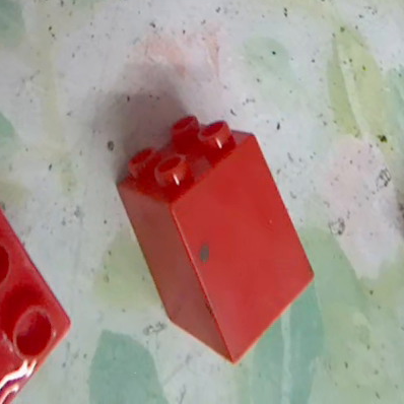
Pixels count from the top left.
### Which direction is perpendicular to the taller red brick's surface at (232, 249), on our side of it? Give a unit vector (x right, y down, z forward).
[0.52, 0.16, -0.84]

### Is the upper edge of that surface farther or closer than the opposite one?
closer

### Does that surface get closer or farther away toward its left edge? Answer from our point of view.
closer

